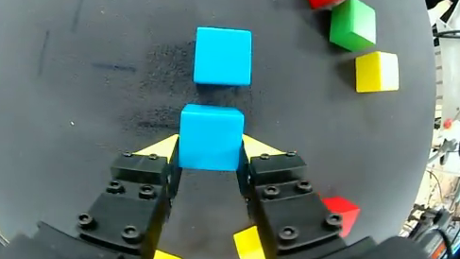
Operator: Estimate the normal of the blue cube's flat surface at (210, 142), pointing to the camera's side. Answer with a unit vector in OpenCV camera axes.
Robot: x=0.14, y=0.26, z=-0.96
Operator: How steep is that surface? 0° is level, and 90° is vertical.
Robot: 4°
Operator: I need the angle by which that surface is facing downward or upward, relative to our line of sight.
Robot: down by 19°
